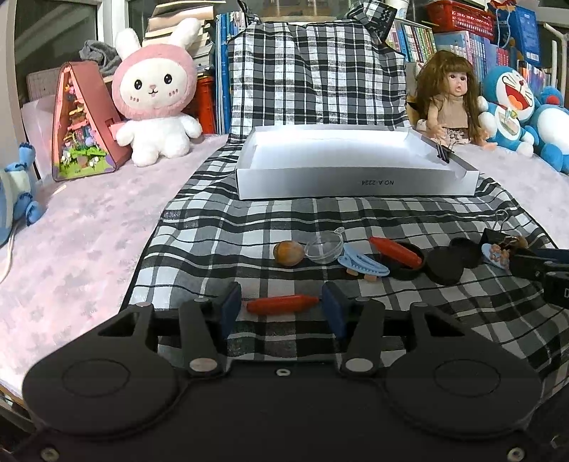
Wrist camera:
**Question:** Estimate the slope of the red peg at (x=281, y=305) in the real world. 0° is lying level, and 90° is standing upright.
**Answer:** 4°

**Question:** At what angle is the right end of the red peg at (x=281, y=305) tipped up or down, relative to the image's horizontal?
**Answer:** up by 6°

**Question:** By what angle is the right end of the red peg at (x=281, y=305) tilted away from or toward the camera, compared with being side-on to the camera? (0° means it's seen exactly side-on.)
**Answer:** away by 6°

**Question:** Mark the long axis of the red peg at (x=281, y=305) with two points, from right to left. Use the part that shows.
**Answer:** (x=319, y=301) and (x=243, y=308)

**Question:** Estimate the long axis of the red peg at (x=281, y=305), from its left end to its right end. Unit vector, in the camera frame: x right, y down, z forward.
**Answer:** [0.99, -0.07, 0.14]

